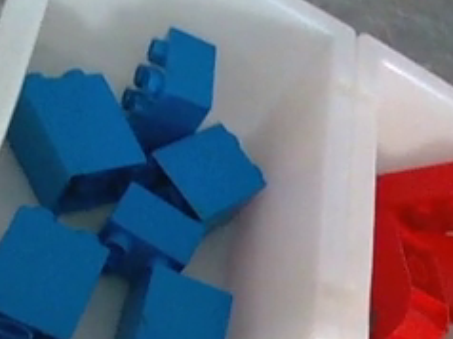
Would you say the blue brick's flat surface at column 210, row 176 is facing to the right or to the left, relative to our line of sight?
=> right
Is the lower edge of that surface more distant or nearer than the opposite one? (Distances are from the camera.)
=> nearer
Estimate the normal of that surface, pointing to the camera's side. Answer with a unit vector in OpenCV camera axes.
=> x=0.47, y=-0.48, z=-0.74
